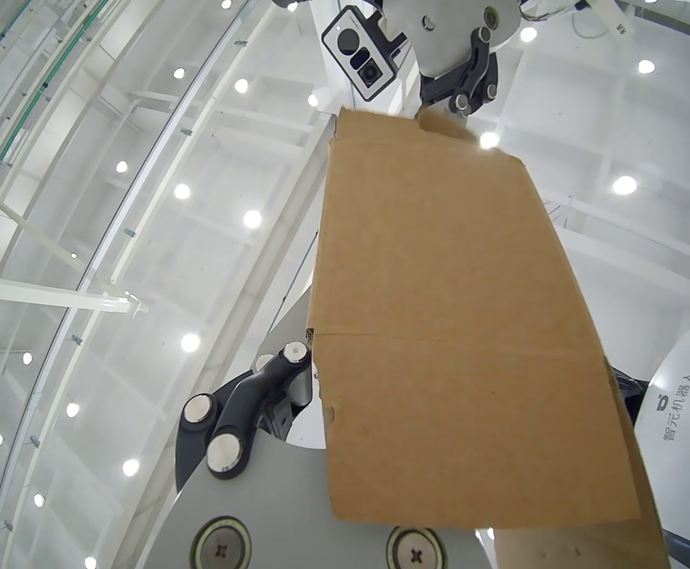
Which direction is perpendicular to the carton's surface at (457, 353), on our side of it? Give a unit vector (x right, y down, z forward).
x=0.02, y=-0.47, z=-0.88
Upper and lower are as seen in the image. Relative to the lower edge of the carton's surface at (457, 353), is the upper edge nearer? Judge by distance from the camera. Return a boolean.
false
